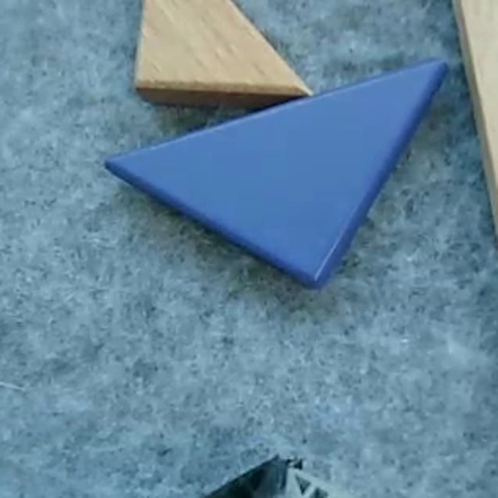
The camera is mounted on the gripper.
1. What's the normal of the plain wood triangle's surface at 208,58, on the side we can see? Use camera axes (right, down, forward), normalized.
(-0.17, -0.24, -0.96)
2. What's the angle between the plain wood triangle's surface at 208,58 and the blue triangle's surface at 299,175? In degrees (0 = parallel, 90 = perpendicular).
1°
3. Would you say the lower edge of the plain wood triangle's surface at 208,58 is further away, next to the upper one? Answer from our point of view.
no
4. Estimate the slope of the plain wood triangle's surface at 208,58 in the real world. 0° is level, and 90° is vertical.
2°
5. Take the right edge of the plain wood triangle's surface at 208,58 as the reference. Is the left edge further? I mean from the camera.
yes
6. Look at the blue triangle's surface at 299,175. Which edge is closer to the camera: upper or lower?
the lower edge
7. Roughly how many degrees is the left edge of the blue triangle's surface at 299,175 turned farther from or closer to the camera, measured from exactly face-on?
farther from the camera by 7°
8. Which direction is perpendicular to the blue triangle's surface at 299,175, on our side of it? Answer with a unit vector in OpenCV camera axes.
(-0.19, -0.23, -0.95)
